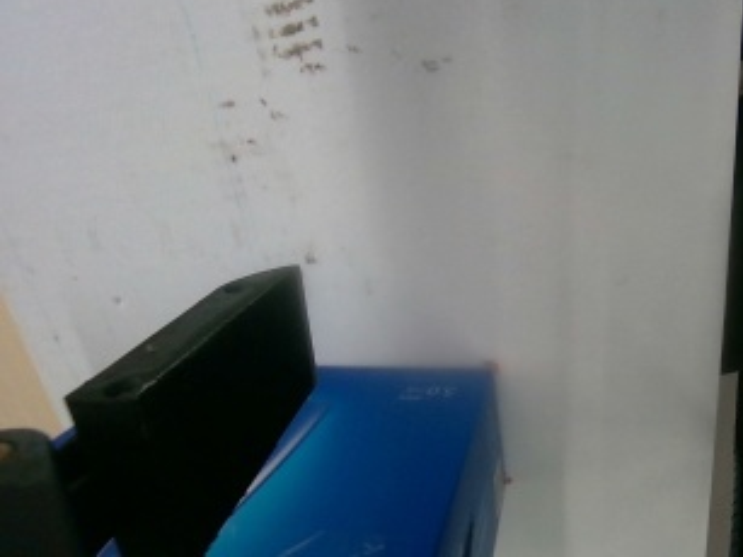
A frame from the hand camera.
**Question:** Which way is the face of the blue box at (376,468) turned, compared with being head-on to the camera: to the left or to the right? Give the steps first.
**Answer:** Normal (right, down, forward): (-0.13, -0.93, -0.34)
Result: To the left

